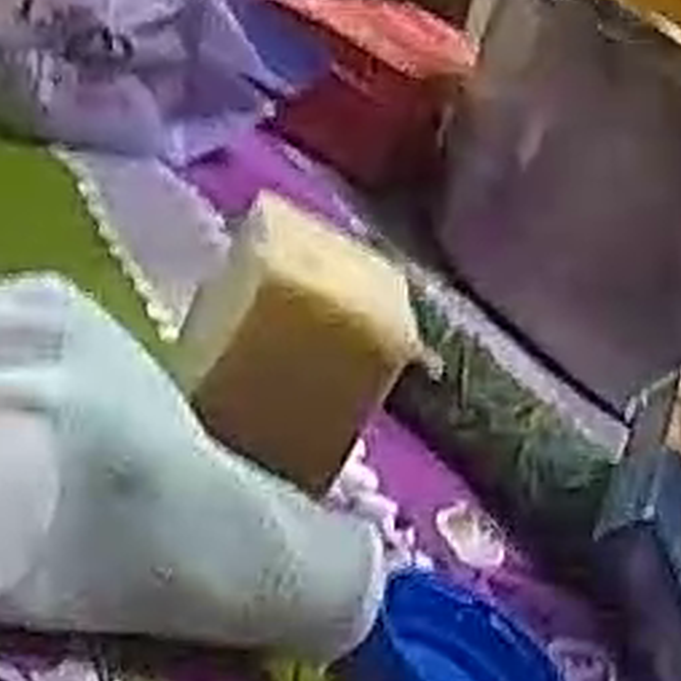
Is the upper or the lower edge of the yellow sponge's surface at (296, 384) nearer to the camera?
Upper
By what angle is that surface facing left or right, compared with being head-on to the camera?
3° left
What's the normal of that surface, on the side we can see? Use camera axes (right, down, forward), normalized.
x=-0.01, y=0.44, z=-0.90
